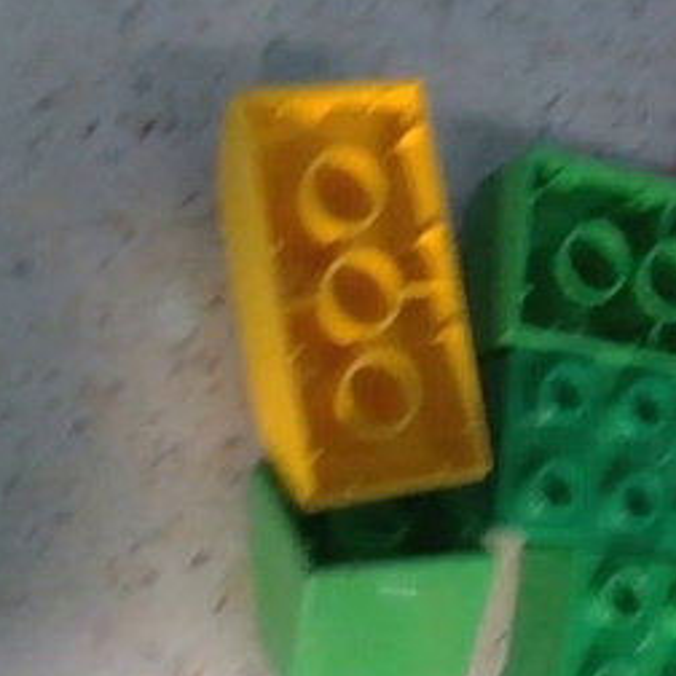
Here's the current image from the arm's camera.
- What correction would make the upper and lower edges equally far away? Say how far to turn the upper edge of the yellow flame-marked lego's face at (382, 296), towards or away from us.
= Turn it 14° towards us.
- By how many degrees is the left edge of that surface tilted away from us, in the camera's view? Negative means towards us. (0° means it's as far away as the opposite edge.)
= -20
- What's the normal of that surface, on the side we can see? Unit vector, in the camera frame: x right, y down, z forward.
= x=0.30, y=-0.20, z=-0.93
